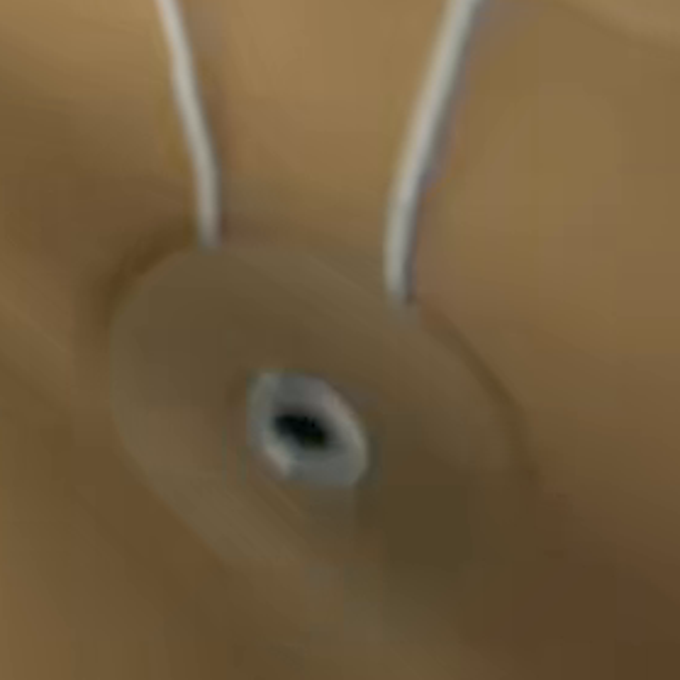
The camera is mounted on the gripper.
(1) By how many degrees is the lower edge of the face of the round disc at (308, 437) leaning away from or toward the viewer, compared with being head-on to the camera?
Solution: 36 degrees away
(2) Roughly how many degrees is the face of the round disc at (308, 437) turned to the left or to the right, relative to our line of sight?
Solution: 7 degrees left
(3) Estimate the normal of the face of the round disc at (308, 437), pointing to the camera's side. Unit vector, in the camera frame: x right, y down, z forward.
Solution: x=-0.07, y=0.55, z=-0.83
